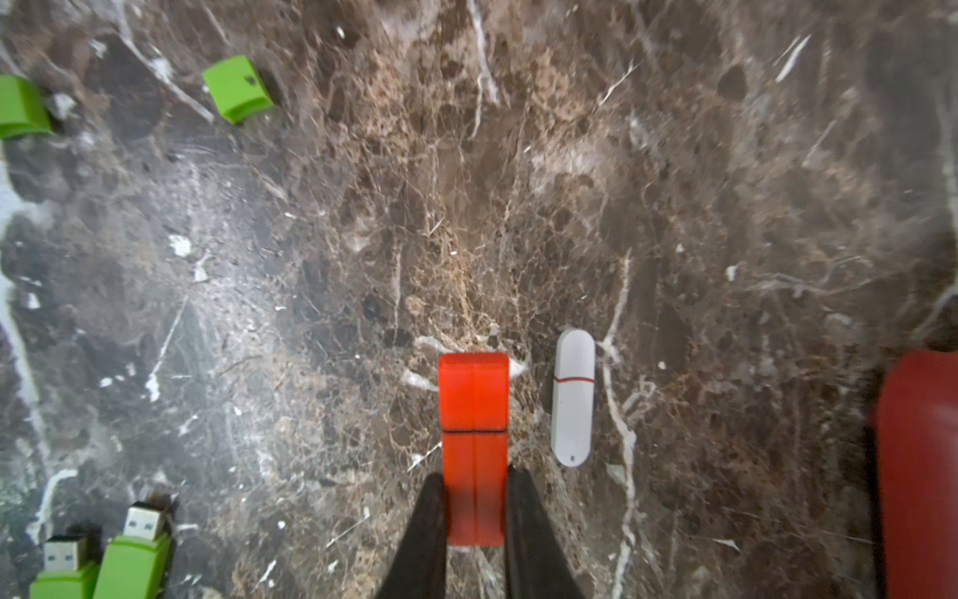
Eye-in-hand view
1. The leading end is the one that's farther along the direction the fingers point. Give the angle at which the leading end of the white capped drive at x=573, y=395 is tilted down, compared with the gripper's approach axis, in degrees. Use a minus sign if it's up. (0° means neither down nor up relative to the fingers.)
-66
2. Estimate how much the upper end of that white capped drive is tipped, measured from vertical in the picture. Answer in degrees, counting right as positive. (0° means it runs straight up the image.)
4
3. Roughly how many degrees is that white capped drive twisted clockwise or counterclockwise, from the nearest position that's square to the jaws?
Clockwise by 3 degrees
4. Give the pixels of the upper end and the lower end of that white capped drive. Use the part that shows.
x=577, y=328 and x=568, y=467
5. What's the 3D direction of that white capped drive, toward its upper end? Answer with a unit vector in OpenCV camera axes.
[0.06, -1.00, -0.05]
